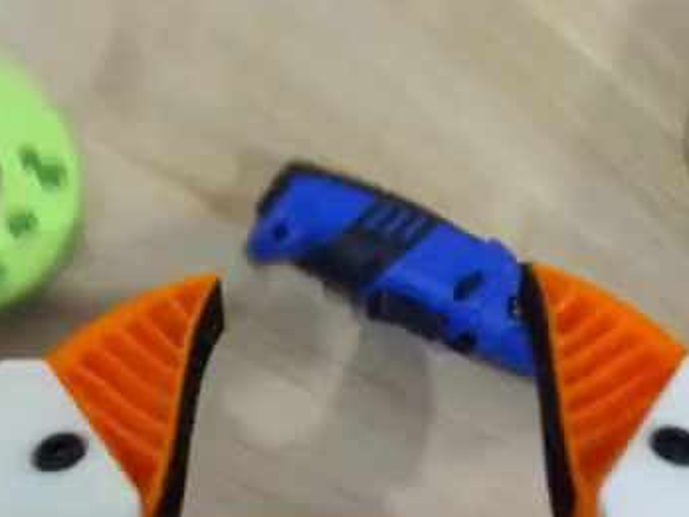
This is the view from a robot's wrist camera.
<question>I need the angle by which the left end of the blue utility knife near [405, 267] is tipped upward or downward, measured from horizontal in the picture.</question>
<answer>30 degrees up</answer>
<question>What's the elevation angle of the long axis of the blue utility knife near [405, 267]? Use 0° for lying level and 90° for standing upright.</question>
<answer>5 degrees</answer>
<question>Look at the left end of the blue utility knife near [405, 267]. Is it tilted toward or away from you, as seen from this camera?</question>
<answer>toward</answer>
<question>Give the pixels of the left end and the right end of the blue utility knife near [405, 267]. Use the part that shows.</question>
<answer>[267, 188] and [548, 348]</answer>
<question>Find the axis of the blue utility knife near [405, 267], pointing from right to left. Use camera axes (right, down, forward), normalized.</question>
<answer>[-0.84, -0.47, -0.27]</answer>
